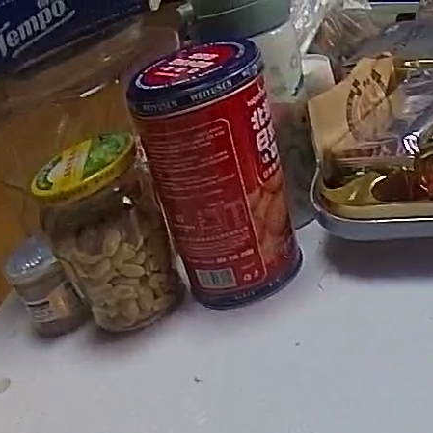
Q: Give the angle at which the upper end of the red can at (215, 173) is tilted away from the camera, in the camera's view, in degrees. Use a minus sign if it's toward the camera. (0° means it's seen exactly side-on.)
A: -26
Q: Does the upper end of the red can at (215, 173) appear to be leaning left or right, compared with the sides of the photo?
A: left
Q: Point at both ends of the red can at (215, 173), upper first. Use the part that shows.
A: (189, 46) and (248, 301)
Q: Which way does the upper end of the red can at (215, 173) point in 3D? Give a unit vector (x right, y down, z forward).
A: (-0.25, -0.84, -0.48)
